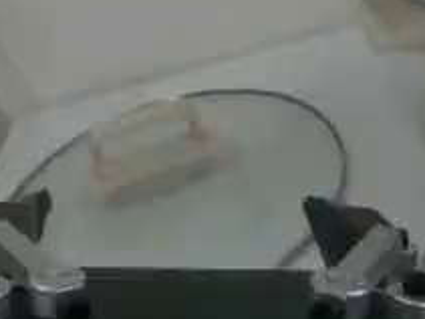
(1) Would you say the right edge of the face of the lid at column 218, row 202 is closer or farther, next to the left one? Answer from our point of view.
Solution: closer
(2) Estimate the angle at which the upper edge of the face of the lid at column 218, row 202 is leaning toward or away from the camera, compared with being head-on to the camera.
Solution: 52° away
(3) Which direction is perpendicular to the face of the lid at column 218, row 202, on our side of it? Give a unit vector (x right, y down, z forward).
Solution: (-0.28, -0.79, -0.54)
